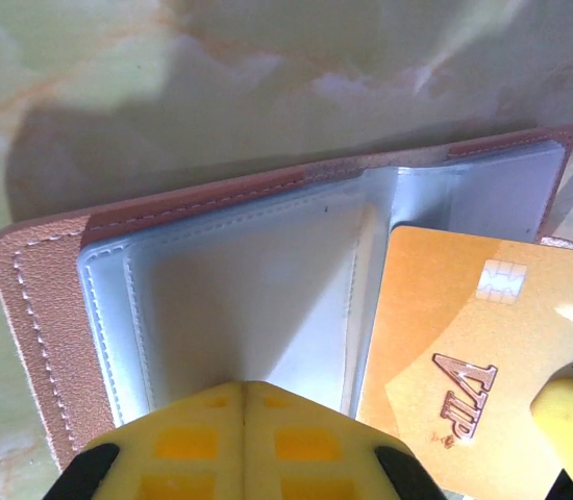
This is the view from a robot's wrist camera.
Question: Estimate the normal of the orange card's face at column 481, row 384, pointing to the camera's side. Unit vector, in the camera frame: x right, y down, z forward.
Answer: (-0.29, 0.29, -0.91)

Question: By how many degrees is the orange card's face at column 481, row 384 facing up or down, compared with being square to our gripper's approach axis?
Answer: 11 degrees up.

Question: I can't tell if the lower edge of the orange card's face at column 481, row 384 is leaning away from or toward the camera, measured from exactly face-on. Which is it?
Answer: Away.

